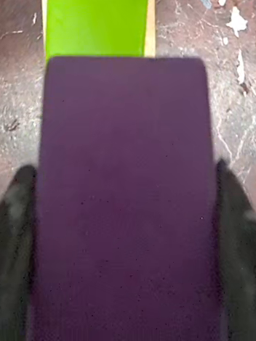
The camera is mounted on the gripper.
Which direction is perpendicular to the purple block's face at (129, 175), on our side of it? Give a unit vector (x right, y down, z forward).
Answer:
x=-0.03, y=-0.01, z=-1.00
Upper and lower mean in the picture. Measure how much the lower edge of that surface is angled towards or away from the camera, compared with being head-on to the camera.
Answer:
0°
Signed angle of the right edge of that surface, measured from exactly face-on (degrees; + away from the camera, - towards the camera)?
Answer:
-1
